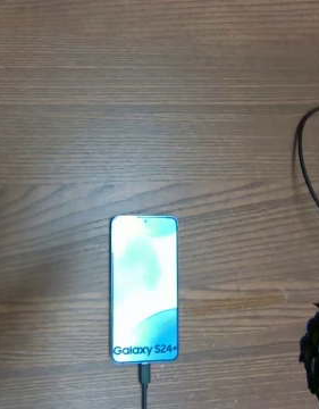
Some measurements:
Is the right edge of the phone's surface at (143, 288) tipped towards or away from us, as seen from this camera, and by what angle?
15° away from us

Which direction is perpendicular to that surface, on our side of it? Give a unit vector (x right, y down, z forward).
[0.29, -0.07, -0.95]

